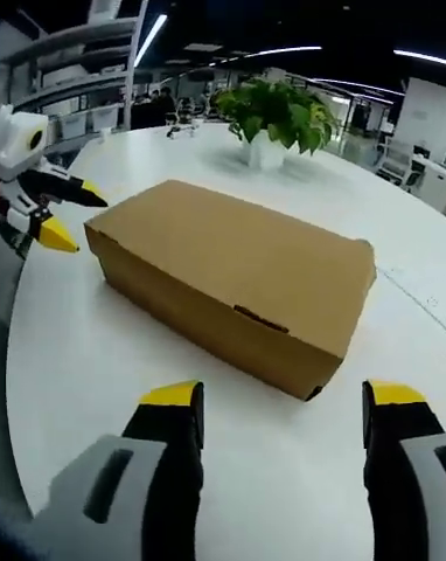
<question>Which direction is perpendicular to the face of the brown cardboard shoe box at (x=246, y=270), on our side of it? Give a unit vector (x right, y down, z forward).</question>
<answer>x=0.00, y=-0.73, z=-0.68</answer>
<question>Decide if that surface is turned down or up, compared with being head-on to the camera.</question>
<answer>up</answer>
